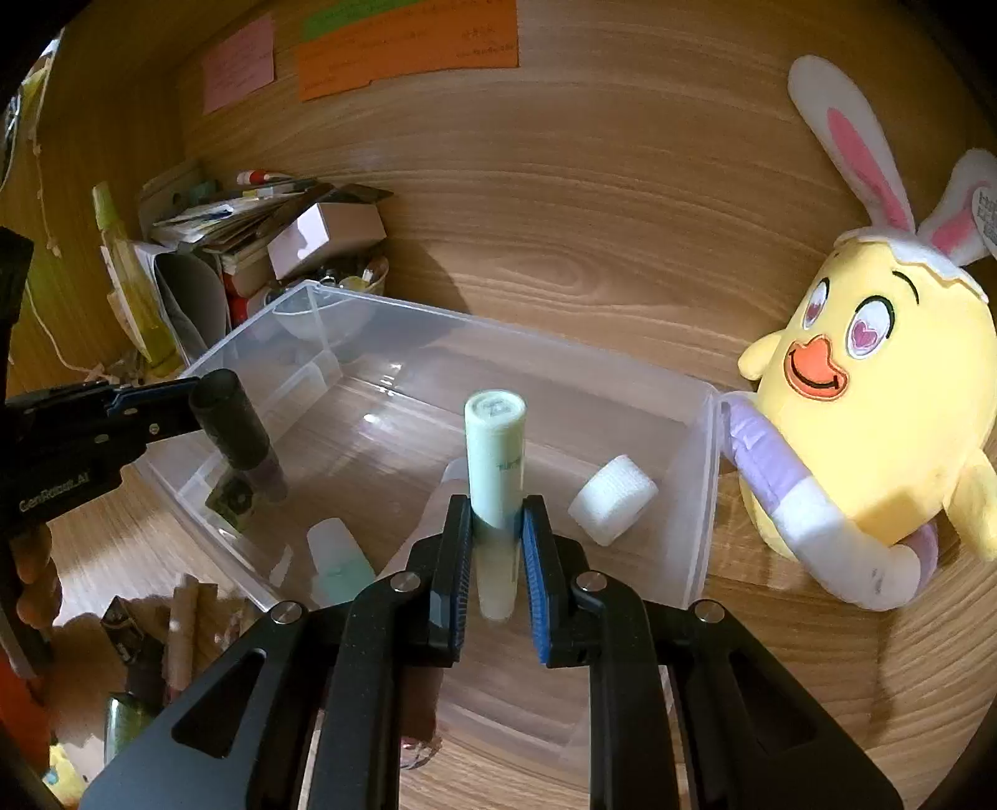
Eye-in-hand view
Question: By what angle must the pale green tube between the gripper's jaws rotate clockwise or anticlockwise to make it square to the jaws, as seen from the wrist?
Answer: turn it 1 deg clockwise

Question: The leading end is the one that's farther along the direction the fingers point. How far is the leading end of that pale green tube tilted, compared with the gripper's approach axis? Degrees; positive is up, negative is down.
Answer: -73

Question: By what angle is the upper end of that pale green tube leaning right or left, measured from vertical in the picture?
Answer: 0 deg

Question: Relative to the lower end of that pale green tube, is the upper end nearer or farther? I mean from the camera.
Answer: nearer

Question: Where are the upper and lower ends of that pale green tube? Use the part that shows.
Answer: column 496, row 390 and column 496, row 620

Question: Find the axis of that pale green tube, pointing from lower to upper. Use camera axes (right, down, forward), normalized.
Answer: (0.00, -0.86, -0.50)

